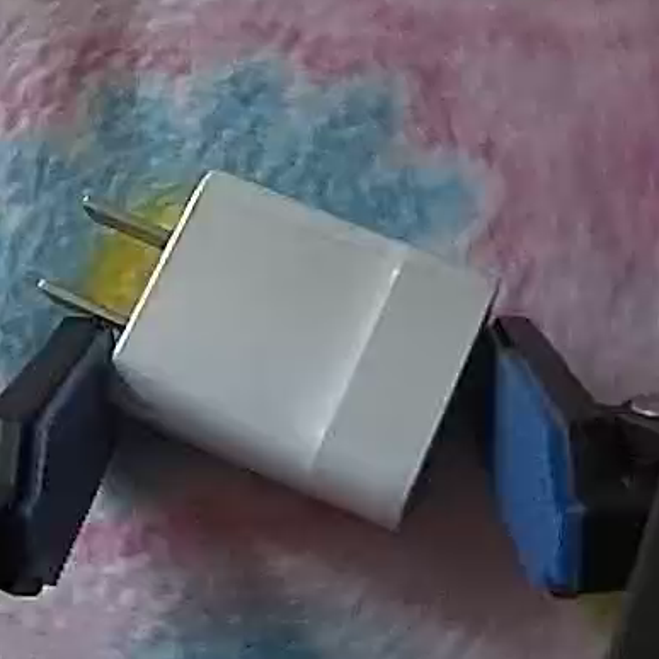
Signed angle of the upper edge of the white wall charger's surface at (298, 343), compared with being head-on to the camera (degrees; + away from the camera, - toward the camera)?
16

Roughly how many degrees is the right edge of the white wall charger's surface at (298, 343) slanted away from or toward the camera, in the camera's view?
toward by 3 deg

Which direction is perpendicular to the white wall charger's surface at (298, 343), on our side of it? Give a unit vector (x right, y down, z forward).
(-0.03, -0.29, -0.96)

